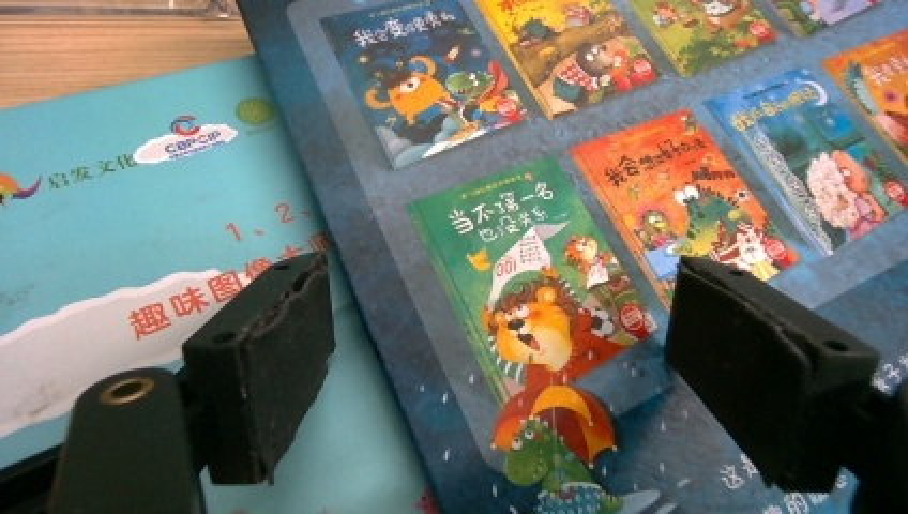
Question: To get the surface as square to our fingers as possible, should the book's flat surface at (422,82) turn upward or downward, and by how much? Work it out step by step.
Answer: Normal (right, down, forward): [0.07, -0.40, -0.91]
Fingers: [0.00, -0.30, 0.95]
Result: turn it 41° down

